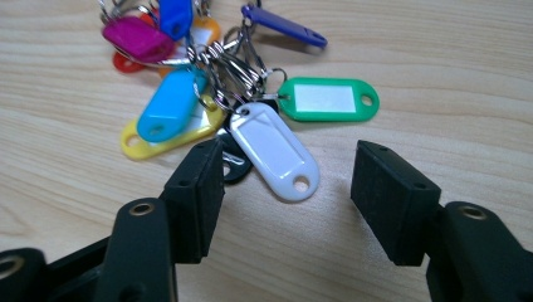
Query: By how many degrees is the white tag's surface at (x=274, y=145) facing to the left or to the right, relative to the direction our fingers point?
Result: 2 degrees right.
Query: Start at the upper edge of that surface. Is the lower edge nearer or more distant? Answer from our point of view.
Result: Nearer.
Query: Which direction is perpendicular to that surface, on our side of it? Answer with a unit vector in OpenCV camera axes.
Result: (0.03, -0.32, -0.95)
